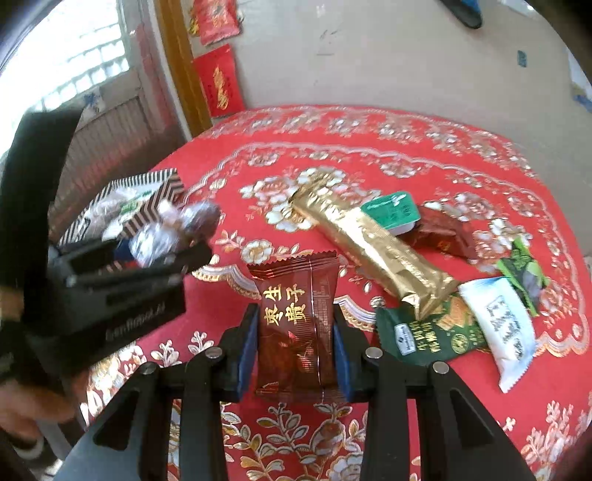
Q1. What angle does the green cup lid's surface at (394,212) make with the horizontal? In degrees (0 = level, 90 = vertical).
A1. 21 degrees

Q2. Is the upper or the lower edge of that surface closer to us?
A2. Lower

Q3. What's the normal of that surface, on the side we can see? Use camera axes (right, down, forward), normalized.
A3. x=-0.37, y=-0.43, z=-0.83

